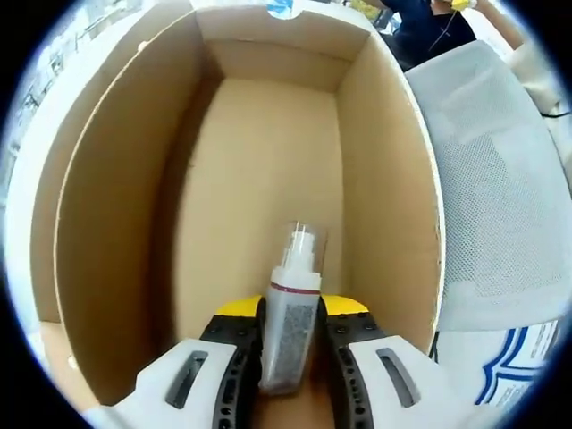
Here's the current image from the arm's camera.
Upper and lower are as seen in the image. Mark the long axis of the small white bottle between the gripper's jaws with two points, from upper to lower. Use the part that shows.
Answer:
column 305, row 223 and column 277, row 395
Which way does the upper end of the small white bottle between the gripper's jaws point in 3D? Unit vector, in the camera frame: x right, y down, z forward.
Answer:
x=0.17, y=-0.80, z=0.57
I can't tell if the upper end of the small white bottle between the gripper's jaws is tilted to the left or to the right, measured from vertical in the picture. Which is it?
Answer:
to the right
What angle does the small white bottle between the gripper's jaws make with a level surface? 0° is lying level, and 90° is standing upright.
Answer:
21°
